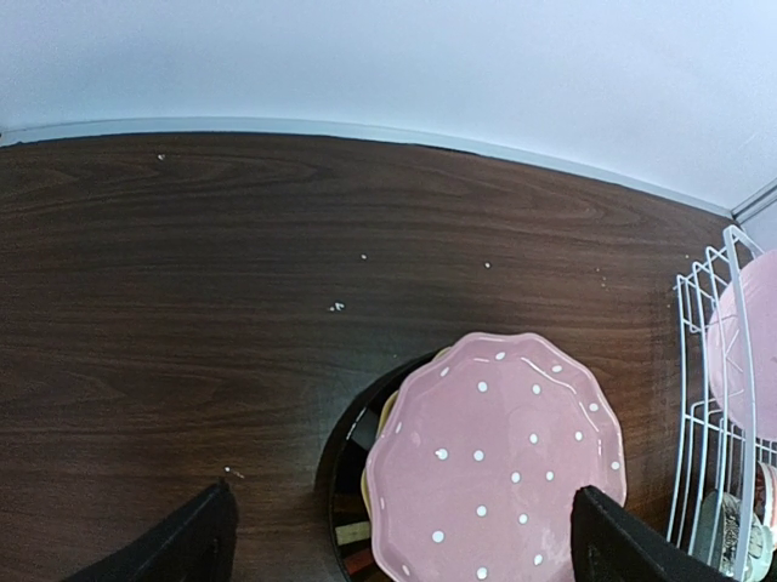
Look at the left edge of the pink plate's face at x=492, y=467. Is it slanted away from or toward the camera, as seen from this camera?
toward
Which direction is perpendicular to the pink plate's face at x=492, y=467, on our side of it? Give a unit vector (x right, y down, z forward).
(0.31, -0.35, -0.88)
